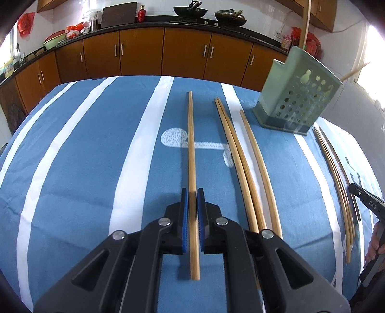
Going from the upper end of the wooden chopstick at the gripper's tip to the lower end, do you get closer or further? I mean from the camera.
closer
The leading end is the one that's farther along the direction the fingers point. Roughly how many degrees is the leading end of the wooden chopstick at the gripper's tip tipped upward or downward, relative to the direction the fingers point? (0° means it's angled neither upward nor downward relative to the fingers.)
up by 36 degrees
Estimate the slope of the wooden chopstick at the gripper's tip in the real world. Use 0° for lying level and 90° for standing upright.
1 degree
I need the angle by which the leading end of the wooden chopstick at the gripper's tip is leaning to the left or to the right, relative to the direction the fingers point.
left by 1 degree
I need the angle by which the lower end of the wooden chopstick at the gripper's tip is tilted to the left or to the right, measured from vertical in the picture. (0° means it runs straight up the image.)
right by 1 degree
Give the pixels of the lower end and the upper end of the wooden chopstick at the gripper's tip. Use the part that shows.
(194, 280) and (190, 90)
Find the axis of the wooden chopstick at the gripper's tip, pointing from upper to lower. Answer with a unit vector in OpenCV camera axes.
x=0.02, y=0.78, z=-0.63
